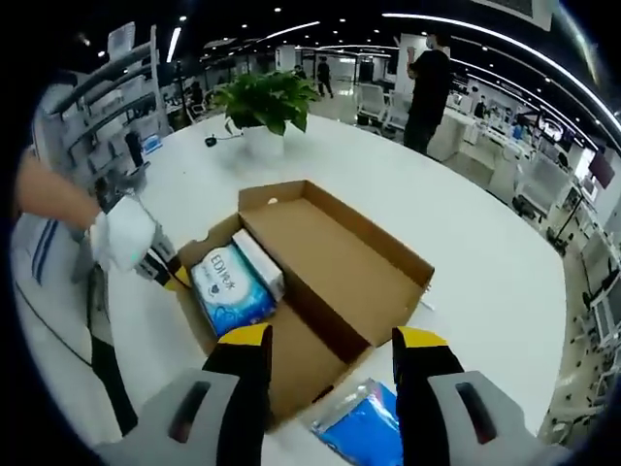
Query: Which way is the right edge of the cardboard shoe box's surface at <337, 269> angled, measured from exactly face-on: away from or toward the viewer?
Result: Away
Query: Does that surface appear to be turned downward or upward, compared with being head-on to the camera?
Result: Up
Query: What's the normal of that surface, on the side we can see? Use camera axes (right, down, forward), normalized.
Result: x=0.22, y=-0.79, z=-0.57
